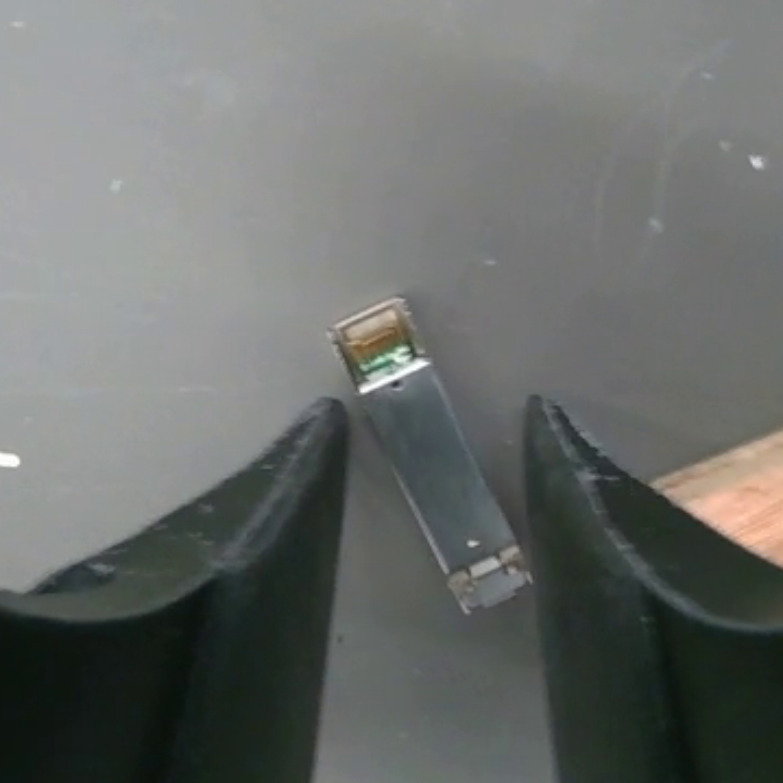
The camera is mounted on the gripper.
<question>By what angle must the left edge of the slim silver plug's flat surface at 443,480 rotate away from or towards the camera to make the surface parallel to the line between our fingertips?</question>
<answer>Turn it 5° away from the camera.</answer>
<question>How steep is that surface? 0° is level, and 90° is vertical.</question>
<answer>1°.</answer>
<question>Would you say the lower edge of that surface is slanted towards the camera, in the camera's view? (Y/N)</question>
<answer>N</answer>
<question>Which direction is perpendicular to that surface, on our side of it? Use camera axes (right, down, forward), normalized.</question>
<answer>x=0.03, y=0.29, z=-0.96</answer>
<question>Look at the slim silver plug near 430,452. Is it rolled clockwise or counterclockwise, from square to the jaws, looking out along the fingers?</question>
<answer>Counterclockwise.</answer>
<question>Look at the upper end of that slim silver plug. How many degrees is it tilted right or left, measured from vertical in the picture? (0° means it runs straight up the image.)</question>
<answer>25° left.</answer>
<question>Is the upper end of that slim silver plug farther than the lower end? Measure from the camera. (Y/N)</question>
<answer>N</answer>
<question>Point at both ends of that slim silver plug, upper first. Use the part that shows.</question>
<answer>363,310 and 500,601</answer>
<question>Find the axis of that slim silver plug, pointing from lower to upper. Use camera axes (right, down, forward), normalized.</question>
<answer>x=-0.41, y=-0.87, z=-0.27</answer>
